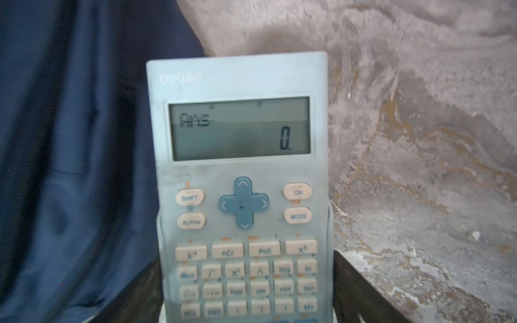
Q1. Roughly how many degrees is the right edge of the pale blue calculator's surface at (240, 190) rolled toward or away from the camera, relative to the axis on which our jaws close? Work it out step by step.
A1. Normal (right, down, forward): [0.06, 0.06, -1.00]
Line between the fingertips: [1.00, 0.00, 0.08]
Result: 1 degree toward the camera

